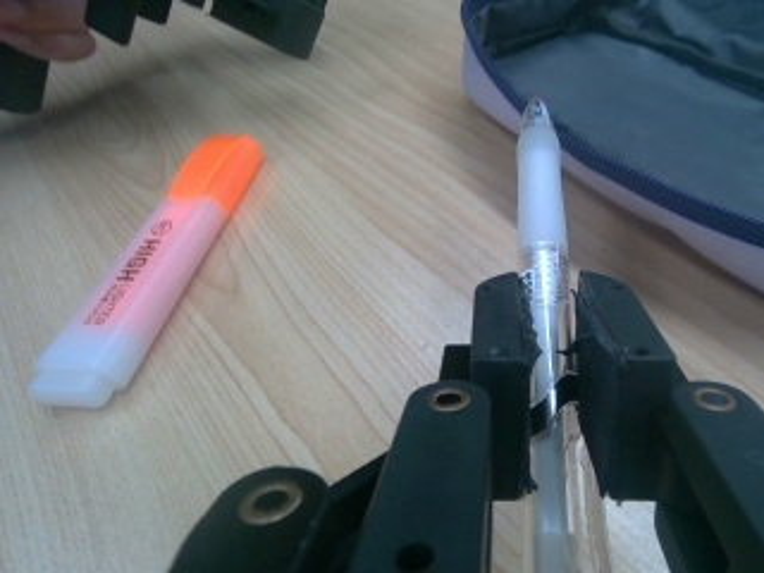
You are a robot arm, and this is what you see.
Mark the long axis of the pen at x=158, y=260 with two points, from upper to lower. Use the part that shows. x=242, y=131 and x=60, y=408
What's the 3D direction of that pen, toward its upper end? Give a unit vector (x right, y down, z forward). x=0.22, y=-0.78, z=0.58
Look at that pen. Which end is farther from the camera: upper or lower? upper
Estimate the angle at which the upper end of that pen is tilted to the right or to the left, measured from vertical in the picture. 33° right
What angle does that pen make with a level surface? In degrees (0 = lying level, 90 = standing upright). 0°
